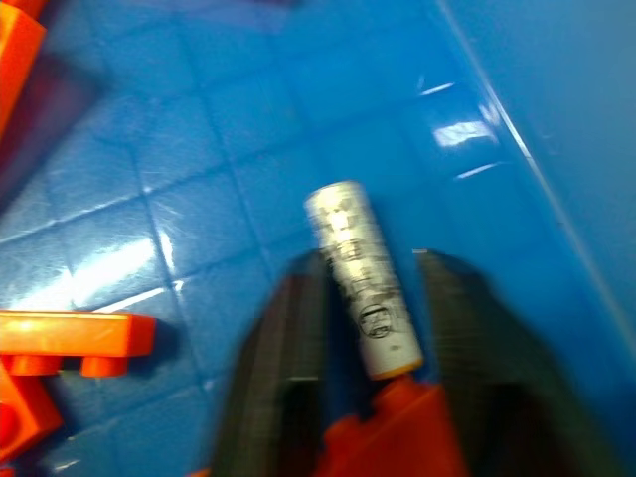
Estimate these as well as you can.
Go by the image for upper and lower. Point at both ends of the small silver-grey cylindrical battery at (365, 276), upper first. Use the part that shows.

(333, 183) and (399, 375)

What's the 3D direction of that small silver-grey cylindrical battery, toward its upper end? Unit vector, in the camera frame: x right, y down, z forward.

[-0.28, -0.90, 0.32]

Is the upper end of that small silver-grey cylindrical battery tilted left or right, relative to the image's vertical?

left

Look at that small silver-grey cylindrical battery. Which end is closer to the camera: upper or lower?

lower

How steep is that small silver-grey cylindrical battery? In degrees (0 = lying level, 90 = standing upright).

5 deg

